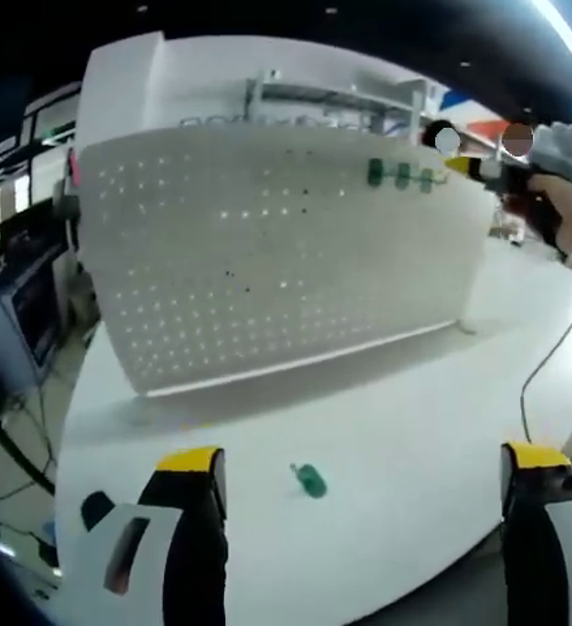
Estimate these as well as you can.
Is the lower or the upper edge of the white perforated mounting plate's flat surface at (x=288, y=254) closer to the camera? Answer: Upper
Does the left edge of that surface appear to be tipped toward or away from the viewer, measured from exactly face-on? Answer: Toward
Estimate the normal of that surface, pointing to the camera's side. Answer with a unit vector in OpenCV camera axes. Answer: (0.30, 0.48, -0.83)
